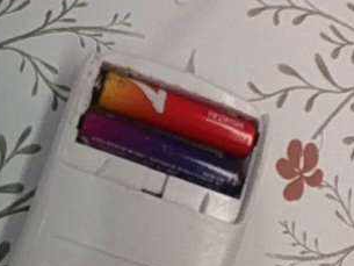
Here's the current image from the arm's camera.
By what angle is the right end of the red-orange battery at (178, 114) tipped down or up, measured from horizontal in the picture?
down by 21°

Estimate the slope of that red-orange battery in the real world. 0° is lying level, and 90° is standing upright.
0°

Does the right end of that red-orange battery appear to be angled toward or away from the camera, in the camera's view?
away from the camera

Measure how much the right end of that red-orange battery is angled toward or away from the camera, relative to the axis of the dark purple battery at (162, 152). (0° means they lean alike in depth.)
toward the camera by 2°

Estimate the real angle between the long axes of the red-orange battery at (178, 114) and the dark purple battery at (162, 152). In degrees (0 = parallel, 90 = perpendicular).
2°

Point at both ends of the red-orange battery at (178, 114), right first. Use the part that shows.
(254, 144) and (100, 87)

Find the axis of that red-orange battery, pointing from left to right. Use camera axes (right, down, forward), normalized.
(0.92, 0.33, 0.19)

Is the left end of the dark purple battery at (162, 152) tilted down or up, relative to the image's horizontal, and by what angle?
up by 20°

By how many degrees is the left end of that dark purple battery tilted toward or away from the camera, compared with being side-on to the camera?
toward the camera by 12°

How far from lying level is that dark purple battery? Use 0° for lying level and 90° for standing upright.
1°

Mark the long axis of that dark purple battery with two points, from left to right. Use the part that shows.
(81, 123) and (243, 183)

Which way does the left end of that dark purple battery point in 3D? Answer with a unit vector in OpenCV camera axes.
(-0.92, -0.34, -0.22)

